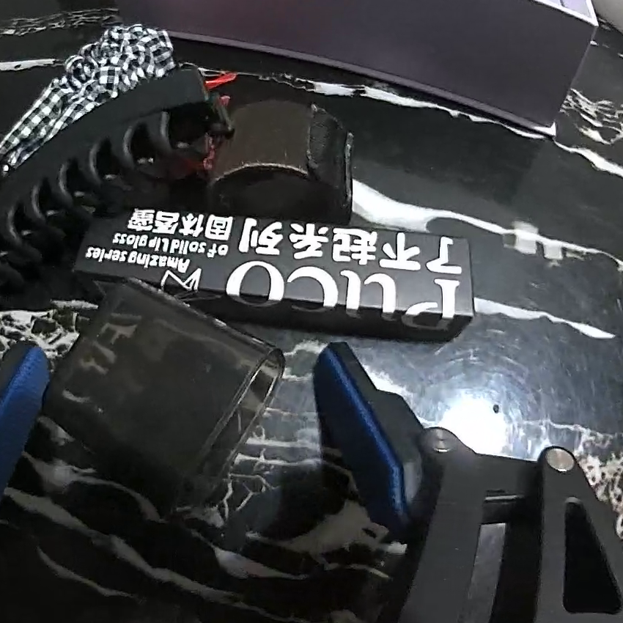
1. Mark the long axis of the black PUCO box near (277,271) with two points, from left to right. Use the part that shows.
(80,236) and (474,302)
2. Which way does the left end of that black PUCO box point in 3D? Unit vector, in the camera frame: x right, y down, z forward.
(-0.98, -0.18, 0.00)
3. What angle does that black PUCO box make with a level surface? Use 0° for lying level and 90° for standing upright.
1°
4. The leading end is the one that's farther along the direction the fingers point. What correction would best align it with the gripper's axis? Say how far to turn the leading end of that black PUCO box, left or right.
Turn it 70° right
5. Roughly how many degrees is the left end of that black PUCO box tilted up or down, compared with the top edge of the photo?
10° up
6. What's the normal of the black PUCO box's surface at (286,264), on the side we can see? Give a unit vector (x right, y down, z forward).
(0.04, -0.34, -0.94)
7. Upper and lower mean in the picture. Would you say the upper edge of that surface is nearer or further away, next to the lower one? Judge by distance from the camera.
Further away
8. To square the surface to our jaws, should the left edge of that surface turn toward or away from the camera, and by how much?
Turn it 12° toward the camera
